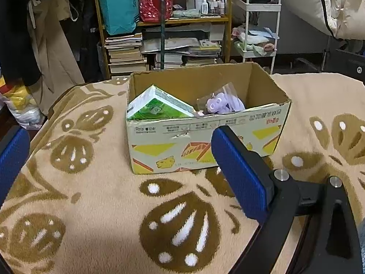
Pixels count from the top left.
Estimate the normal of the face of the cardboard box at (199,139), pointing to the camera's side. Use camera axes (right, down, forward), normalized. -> x=0.16, y=0.70, z=-0.70
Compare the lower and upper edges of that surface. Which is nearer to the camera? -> Upper
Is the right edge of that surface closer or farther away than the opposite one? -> Farther away
